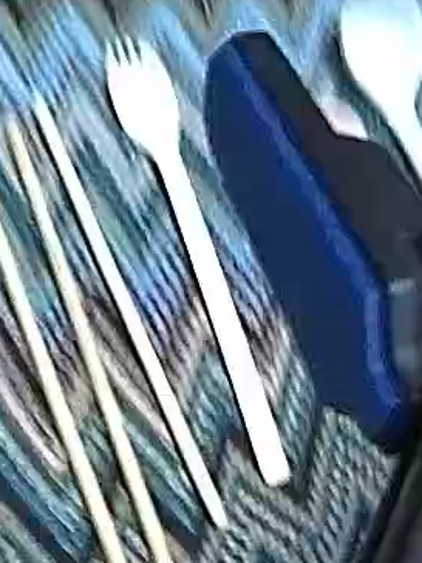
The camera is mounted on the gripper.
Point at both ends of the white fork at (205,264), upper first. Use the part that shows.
(122,39) and (281,486)
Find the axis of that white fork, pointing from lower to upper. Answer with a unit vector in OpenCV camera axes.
x=-0.34, y=-0.93, z=0.15
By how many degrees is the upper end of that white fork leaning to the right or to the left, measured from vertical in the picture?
left by 20°
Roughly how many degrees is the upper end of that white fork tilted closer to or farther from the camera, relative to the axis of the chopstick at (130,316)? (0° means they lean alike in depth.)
farther by 2°
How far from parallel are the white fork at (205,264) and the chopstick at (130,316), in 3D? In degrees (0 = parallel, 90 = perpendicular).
6°
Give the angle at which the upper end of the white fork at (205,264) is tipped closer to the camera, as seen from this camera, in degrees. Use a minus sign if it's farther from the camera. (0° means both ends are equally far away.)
-10
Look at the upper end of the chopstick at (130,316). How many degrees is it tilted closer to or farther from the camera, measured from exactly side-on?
farther by 7°
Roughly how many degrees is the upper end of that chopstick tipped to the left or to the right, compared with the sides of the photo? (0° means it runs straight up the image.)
left by 23°
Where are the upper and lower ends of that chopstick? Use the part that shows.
(37,101) and (221,527)
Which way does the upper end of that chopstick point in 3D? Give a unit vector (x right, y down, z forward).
x=-0.43, y=-0.90, z=0.11
